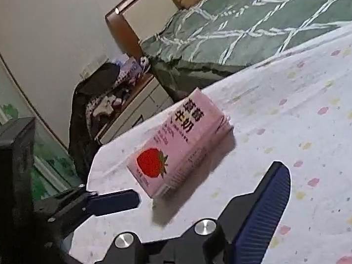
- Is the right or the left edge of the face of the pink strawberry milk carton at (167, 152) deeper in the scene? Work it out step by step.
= Normal (right, down, forward): x=-0.25, y=-0.34, z=-0.91
Result: Left
